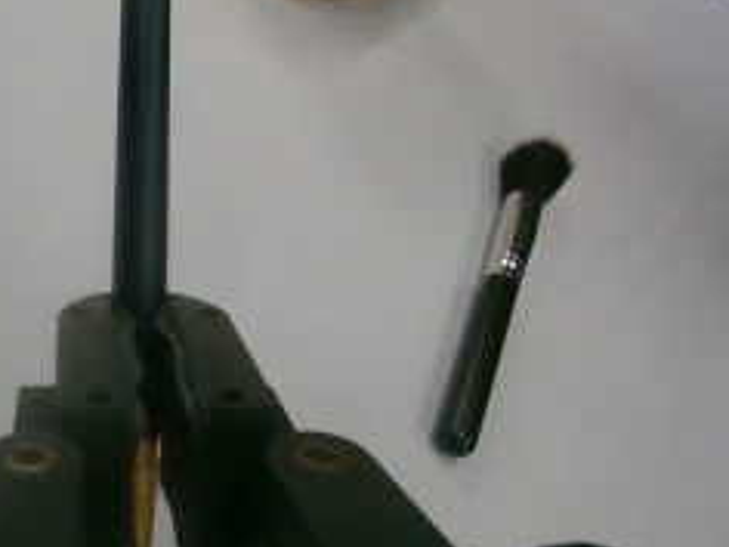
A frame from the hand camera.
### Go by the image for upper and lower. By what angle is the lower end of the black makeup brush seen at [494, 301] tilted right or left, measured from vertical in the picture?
17° left

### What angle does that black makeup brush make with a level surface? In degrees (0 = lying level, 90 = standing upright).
2°

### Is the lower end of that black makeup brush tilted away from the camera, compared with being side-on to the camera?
No

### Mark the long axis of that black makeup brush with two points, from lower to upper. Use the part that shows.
[446, 452] and [545, 140]

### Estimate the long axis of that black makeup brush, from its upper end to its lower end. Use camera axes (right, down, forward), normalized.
x=-0.29, y=0.70, z=-0.65

